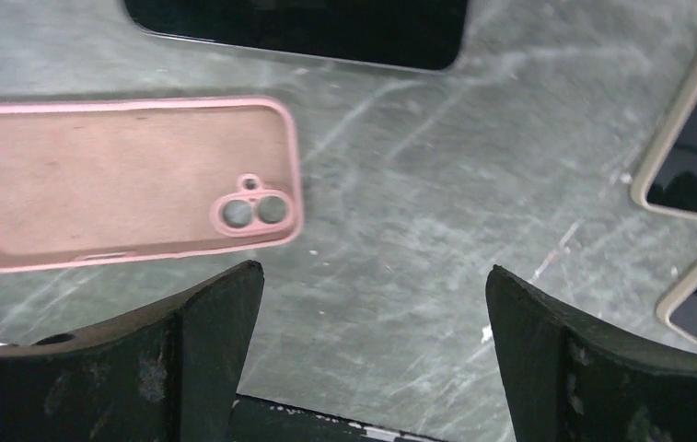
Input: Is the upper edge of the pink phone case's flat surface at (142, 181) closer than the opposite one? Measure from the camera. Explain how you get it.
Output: Normal (right, down, forward): [0.13, 0.42, -0.90]
Result: Yep
